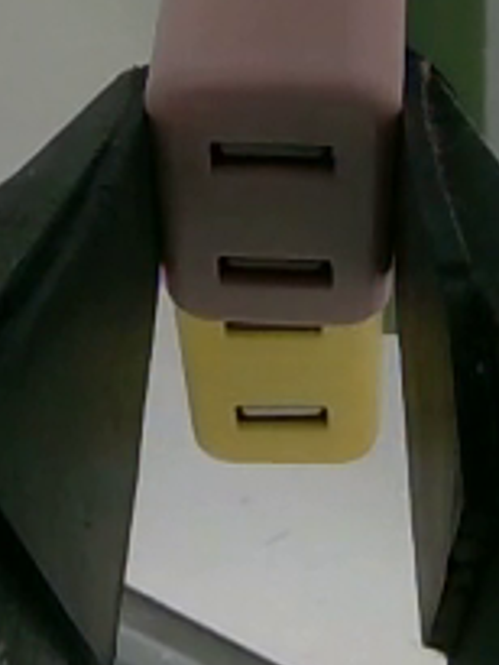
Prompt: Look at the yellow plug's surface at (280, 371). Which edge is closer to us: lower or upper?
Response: Upper.

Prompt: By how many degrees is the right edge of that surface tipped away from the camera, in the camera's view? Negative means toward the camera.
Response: -1

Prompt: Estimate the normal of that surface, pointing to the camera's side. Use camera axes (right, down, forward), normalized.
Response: [-0.03, 0.79, -0.62]

